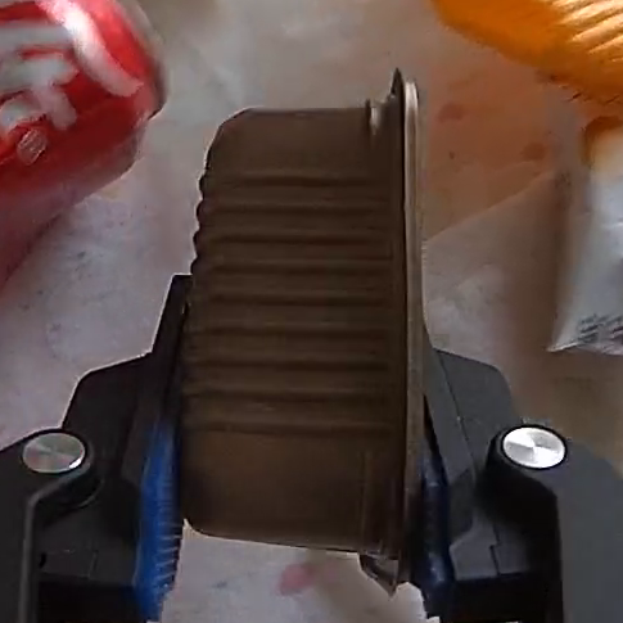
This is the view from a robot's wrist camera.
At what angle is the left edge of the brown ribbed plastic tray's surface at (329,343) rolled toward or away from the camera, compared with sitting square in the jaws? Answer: 16° away from the camera
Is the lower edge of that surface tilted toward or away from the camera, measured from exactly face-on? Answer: toward the camera
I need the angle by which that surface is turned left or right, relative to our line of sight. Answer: 12° left
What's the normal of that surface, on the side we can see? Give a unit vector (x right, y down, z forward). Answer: [-0.22, -0.37, -0.90]
